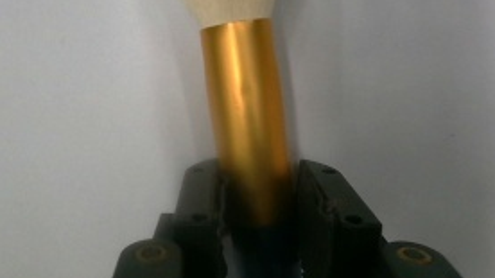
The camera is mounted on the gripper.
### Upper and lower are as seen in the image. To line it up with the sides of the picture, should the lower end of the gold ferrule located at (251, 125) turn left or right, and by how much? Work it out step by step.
Ends: lower (267, 224); upper (233, 22)
Result: Turn it left by 9°.

